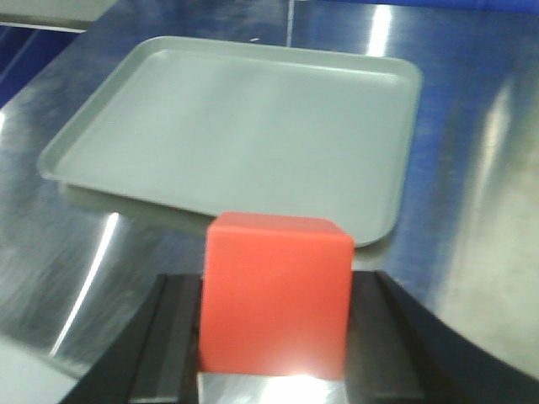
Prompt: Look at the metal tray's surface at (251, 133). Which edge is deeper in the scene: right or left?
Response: the left edge

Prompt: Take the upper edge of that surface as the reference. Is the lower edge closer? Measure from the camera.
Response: yes

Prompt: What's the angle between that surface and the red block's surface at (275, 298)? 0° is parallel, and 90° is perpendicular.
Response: 43°

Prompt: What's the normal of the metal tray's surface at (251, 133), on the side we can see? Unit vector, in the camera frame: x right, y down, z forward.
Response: x=-0.11, y=-0.59, z=-0.80

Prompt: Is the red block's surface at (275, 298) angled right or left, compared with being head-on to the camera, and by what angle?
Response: right by 3°

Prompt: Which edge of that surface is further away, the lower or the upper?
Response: the lower edge

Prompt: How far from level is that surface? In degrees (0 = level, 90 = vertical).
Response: 42°

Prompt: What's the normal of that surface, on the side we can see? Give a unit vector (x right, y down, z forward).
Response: x=0.03, y=0.09, z=-1.00

